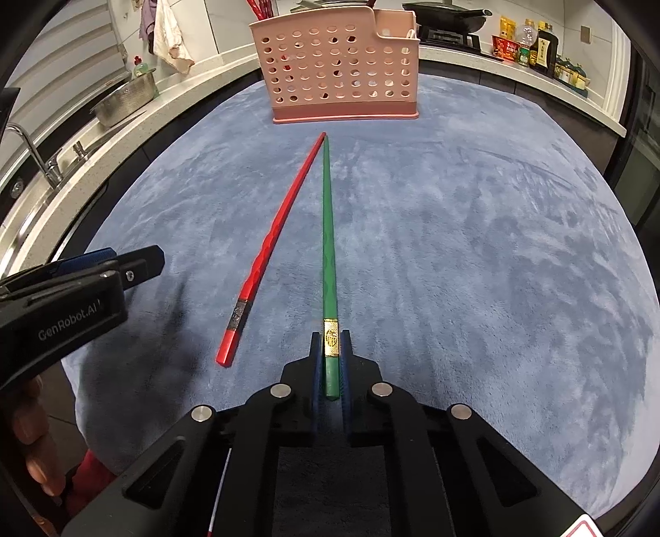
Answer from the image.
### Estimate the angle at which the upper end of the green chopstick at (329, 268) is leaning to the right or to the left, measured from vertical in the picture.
1 deg left

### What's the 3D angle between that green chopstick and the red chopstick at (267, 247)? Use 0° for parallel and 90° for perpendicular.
14 deg

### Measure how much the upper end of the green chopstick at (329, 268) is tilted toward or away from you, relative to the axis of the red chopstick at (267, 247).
4 deg away

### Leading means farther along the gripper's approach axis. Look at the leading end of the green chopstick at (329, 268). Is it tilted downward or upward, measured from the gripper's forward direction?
up

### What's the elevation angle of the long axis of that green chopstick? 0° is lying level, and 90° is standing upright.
1 deg

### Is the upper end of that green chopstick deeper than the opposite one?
yes

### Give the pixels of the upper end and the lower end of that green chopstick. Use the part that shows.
(325, 136) and (332, 400)

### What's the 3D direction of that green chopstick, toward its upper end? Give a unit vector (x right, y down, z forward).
(-0.02, -0.81, 0.58)

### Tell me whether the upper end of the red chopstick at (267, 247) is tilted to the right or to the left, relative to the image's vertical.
right

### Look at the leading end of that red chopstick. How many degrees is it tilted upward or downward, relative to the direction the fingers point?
44 deg up

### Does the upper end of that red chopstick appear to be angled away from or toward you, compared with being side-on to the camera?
away

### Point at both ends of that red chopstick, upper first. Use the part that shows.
(324, 133) and (222, 366)

